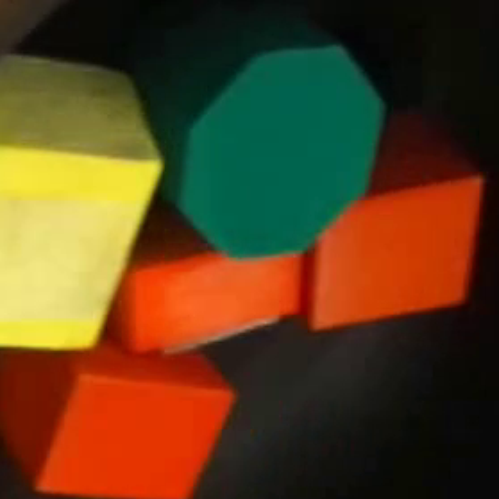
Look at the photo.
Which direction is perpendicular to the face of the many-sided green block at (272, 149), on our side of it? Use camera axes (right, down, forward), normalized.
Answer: x=0.47, y=0.43, z=-0.77
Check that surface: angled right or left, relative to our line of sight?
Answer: right
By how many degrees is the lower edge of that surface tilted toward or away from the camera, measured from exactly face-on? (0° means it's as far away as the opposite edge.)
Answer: 26 deg away from the camera
